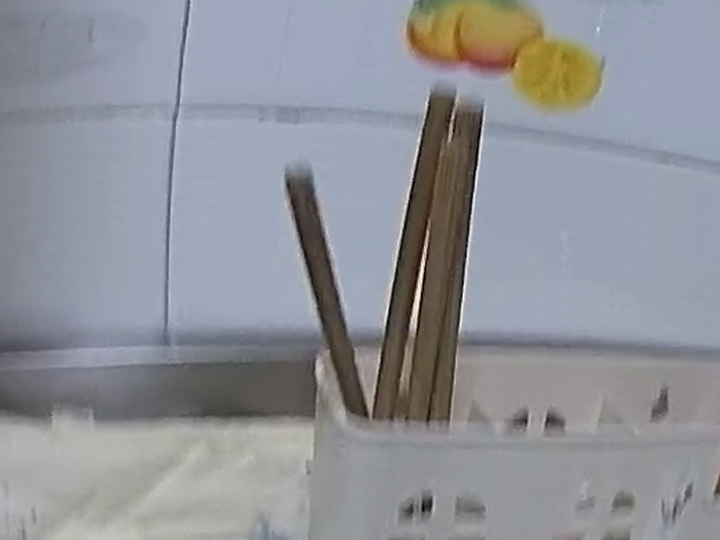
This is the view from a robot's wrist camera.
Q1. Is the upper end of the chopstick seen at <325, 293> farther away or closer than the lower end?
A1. Closer.

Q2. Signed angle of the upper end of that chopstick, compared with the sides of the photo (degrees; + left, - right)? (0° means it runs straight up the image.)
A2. 14

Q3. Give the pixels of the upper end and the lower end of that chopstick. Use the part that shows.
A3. <295, 165> and <357, 420>

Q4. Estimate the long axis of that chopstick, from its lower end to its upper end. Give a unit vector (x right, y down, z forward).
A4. [-0.16, -0.78, -0.61]

